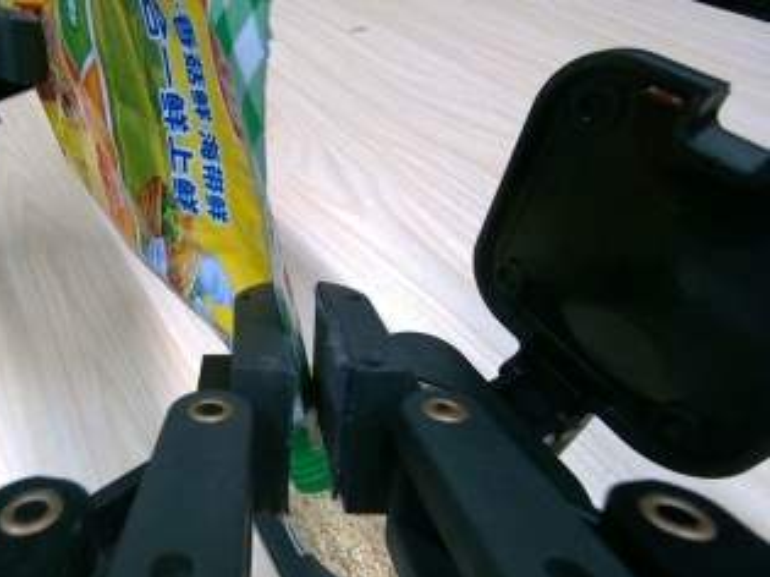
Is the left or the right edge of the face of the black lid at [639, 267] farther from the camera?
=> Left.
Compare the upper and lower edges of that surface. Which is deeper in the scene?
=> Lower.
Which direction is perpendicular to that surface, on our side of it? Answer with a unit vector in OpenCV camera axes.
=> [-0.81, 0.32, -0.50]
